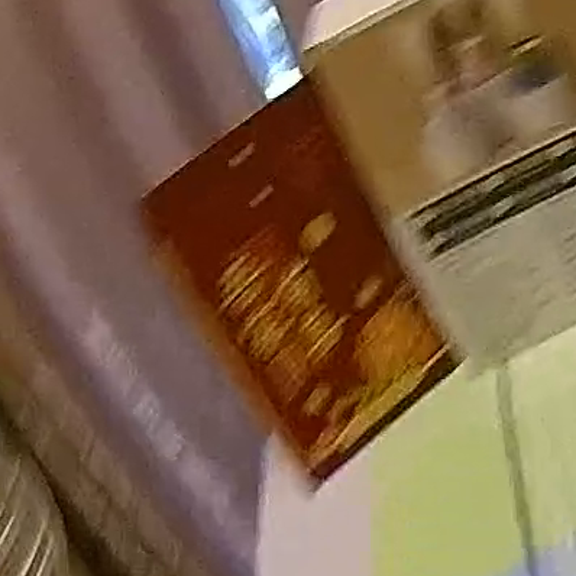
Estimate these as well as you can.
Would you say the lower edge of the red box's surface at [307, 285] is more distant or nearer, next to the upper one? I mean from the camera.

more distant

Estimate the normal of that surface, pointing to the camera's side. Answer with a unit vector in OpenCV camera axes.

[0.21, 0.28, -0.94]

